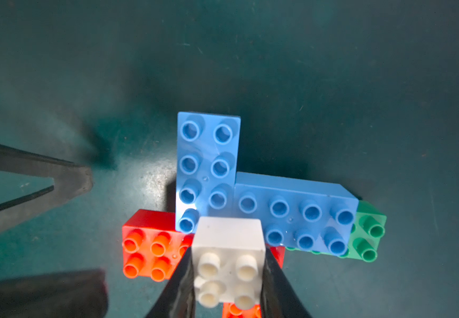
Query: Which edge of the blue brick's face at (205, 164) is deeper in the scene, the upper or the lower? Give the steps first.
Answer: Normal (right, down, forward): [-0.01, 0.20, -0.98]
Result: the lower edge
